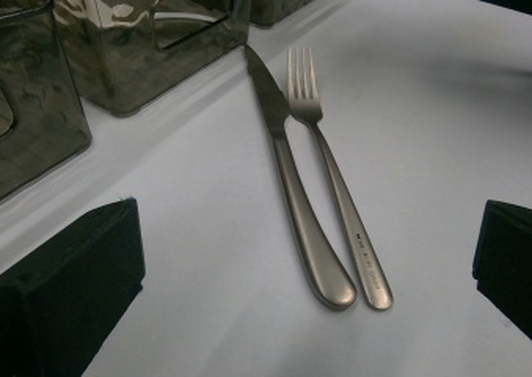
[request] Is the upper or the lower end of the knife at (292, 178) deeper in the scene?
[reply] upper
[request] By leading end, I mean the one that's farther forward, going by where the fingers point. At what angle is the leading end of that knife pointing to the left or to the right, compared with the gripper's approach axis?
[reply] 13° left
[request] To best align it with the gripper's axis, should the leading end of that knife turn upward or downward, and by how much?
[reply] turn it 32° down
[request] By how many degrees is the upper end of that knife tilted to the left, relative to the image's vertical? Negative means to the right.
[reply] 17
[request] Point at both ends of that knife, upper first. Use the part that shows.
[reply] (252, 43) and (332, 312)
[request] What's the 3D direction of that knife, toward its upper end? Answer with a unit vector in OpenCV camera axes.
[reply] x=-0.17, y=-0.74, z=0.65
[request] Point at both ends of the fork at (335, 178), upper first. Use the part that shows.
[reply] (285, 51) and (386, 309)
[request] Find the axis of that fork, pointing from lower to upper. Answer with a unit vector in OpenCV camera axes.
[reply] x=-0.16, y=-0.76, z=0.63
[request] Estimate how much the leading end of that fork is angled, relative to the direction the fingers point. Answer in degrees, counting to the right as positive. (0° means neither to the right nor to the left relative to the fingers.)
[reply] -13
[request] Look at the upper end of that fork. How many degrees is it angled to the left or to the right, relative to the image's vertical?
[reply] 21° left
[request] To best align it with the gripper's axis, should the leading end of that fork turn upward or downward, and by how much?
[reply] turn it 33° down
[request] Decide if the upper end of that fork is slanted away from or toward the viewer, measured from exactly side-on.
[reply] away
